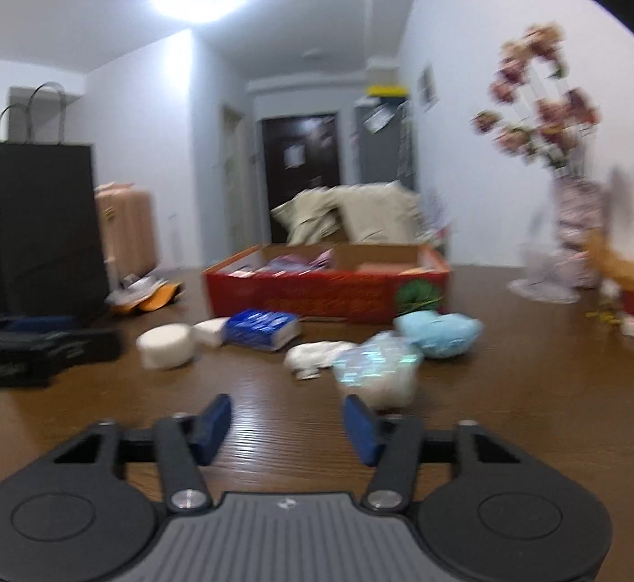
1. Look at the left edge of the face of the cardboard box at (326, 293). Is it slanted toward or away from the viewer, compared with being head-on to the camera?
away
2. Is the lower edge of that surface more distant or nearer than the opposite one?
more distant
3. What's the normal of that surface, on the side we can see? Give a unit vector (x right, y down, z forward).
x=-0.17, y=0.32, z=-0.93
